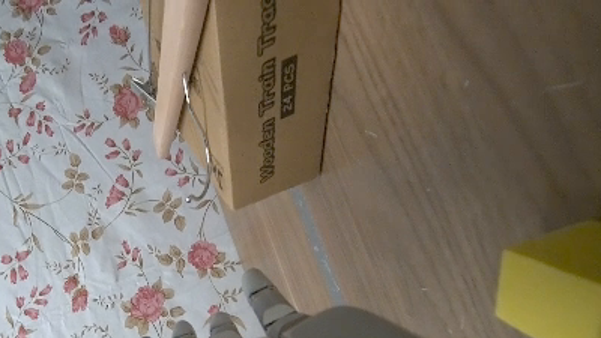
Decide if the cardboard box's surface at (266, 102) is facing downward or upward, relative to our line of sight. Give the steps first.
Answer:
Normal (right, down, forward): (0.52, 0.49, -0.70)
Result: down
